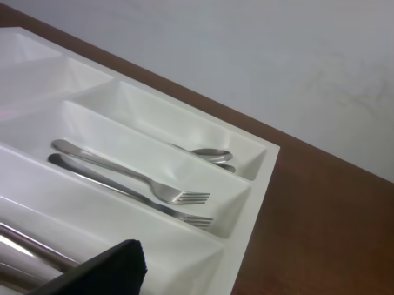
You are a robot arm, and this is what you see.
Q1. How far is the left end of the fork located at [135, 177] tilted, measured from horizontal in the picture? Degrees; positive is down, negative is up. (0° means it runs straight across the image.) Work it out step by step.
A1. Ends: left [53, 140]; right [204, 207]
Result: -24

